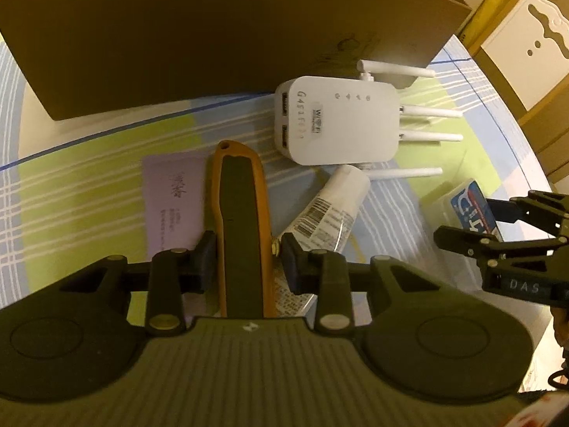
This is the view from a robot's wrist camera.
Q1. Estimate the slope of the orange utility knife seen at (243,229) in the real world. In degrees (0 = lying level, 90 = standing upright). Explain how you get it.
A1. Ends: upper (239,139); lower (248,319)
Axis, lower to upper (right, down, forward): x=-0.10, y=-0.94, z=0.32
Up: x=0.26, y=-0.29, z=-0.92
Result: 3°

